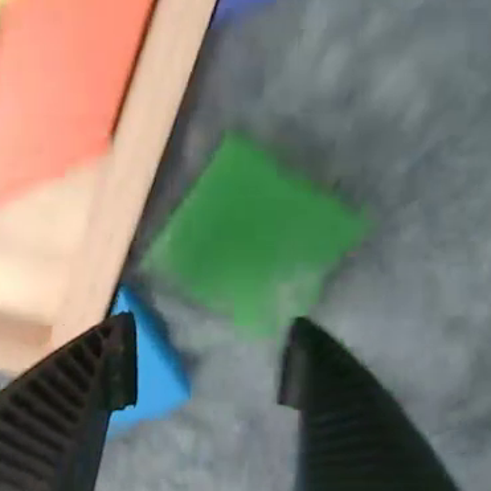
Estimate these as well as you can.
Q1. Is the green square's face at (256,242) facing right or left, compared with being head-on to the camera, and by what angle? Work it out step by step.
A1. Normal (right, down, forward): [0.06, 0.49, -0.87]
Result: Right by 5 degrees

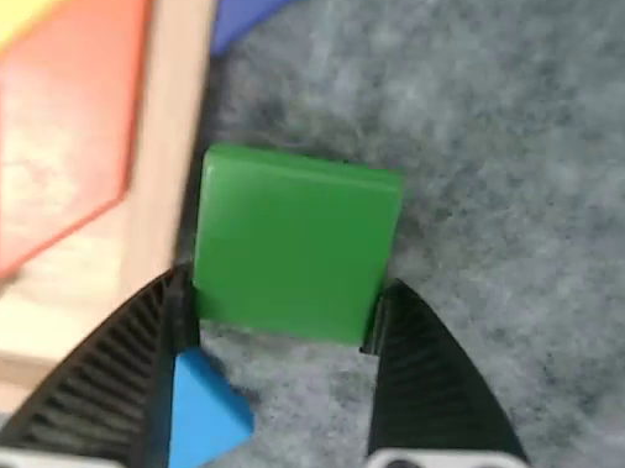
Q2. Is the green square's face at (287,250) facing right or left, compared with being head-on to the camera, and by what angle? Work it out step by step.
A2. Normal (right, down, forward): [0.12, 0.50, -0.86]
Result: Right by 6 degrees

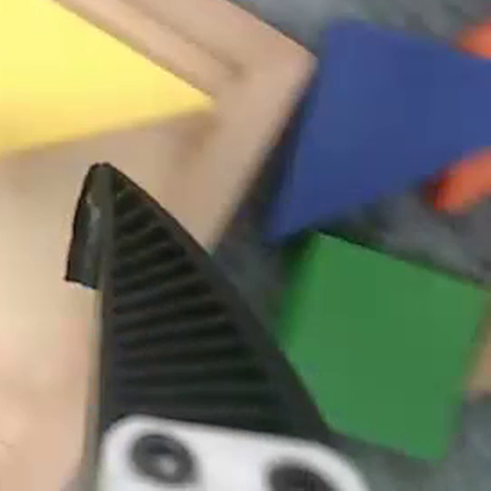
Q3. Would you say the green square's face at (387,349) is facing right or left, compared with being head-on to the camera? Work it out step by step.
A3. Normal (right, down, forward): [0.32, 0.25, -0.91]
Result: Right

